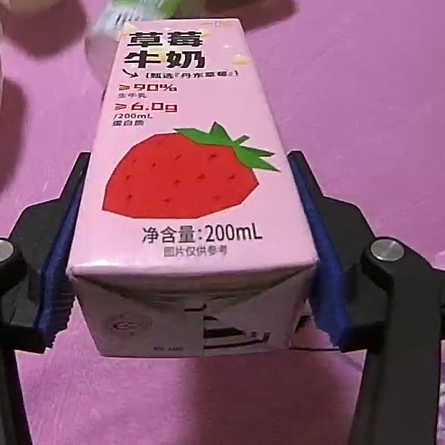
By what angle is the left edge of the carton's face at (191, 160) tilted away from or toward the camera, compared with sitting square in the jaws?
Away from the camera by 1 degree.
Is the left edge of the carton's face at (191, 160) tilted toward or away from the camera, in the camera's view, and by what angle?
0 degrees.
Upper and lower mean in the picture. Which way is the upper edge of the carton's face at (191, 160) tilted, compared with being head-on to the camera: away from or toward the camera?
Away from the camera.
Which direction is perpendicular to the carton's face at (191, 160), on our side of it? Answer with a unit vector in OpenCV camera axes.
[0.04, -0.65, -0.75]
